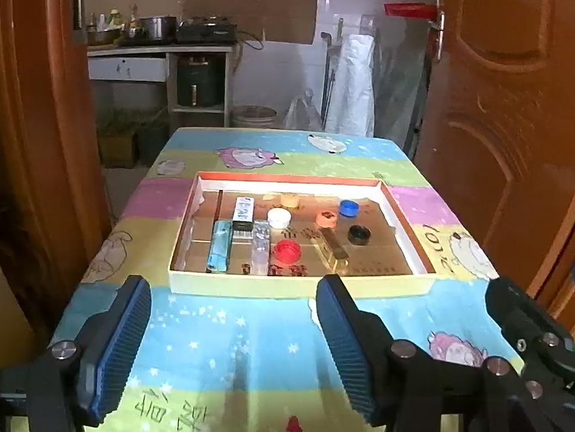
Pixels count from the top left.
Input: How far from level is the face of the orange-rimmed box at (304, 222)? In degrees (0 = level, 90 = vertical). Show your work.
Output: Normal (right, down, forward): (0.11, -0.83, -0.55)
Up: (0.10, -0.83, -0.55)
Result: 0 degrees.
